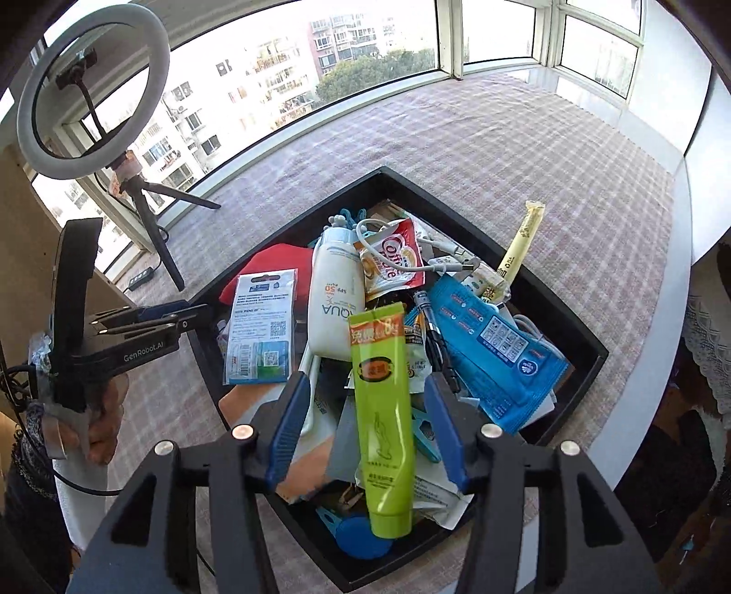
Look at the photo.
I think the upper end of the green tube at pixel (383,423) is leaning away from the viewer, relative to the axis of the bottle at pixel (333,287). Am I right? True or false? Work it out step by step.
Ends: upper (371,305); lower (394,538)
Axis, lower to upper (right, down, forward): [-0.08, -0.88, 0.46]
Other ends: upper (339,215); lower (329,360)
Other axis, lower to upper: [-0.02, -0.74, 0.67]
Result: false
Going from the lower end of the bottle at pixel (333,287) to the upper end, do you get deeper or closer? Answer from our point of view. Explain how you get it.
Ends: upper (339,215); lower (329,360)
Axis, lower to upper (right, down, forward): [-0.02, -0.74, 0.67]
Result: deeper
